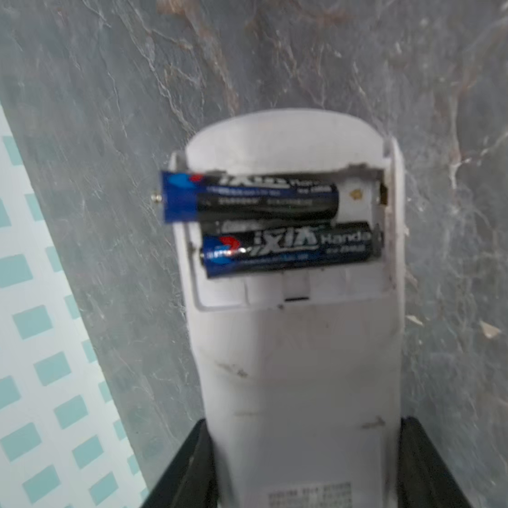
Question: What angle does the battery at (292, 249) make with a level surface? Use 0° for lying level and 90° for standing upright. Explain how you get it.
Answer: Ends: right (381, 239); left (201, 258)
Axis, left to right (right, down, forward): x=0.99, y=-0.10, z=-0.08
Up: x=-0.69, y=0.29, z=-0.66
Result: 42 degrees

